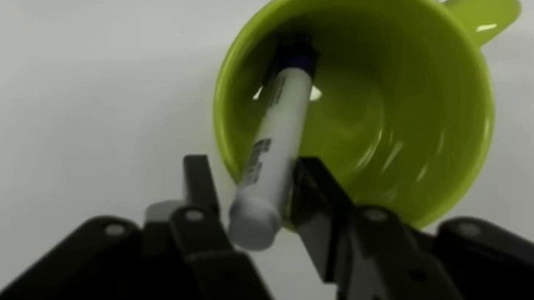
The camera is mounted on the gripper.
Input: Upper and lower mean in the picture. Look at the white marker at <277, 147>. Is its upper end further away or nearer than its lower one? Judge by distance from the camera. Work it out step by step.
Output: Ends: upper <304, 43>; lower <250, 249>
Axis, lower to upper (right, down, forward): x=0.16, y=-0.56, z=0.81
Result: further away
